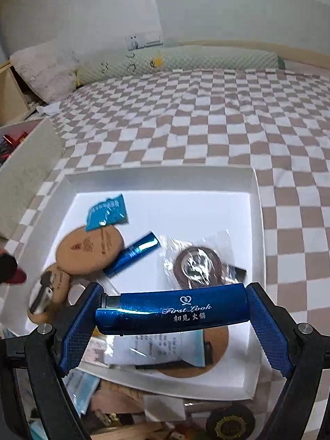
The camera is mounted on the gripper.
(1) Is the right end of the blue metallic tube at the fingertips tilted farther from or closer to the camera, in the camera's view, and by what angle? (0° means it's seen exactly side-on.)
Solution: 5 degrees farther.
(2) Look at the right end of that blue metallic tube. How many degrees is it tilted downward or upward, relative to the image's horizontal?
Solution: 6 degrees up.
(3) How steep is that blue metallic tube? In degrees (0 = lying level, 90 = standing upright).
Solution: 13 degrees.
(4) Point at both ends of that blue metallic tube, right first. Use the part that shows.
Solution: x=248, y=300 and x=95, y=316
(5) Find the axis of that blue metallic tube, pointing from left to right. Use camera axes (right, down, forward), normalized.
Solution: x=0.99, y=-0.07, z=0.08
